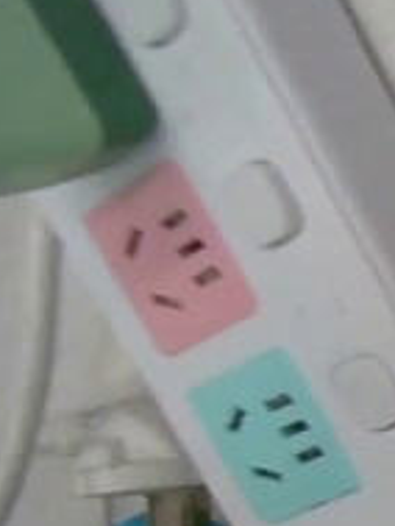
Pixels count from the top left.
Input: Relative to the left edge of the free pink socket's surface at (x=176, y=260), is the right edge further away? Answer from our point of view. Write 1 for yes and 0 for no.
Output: 0
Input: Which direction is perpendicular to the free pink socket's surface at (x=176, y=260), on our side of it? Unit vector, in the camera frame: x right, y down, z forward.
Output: x=-0.72, y=0.28, z=-0.64
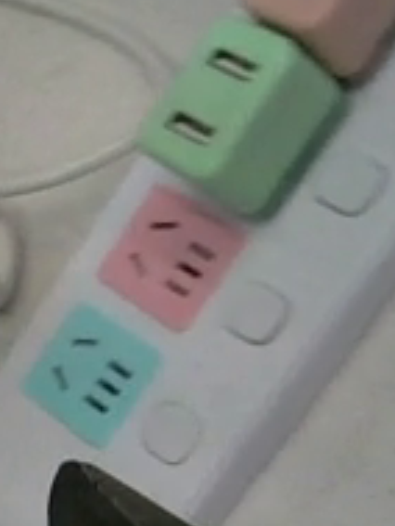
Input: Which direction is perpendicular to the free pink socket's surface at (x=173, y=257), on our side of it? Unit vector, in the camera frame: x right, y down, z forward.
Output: x=-0.35, y=-0.20, z=-0.91
